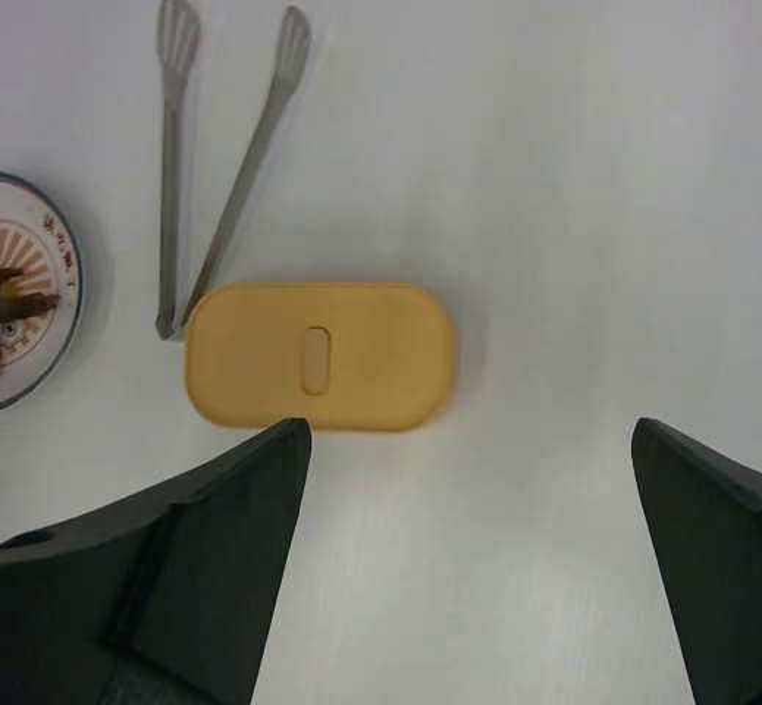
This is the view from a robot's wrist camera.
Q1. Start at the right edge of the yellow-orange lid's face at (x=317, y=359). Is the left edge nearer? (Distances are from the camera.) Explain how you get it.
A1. Normal (right, down, forward): x=-0.27, y=-0.10, z=-0.96
Result: no

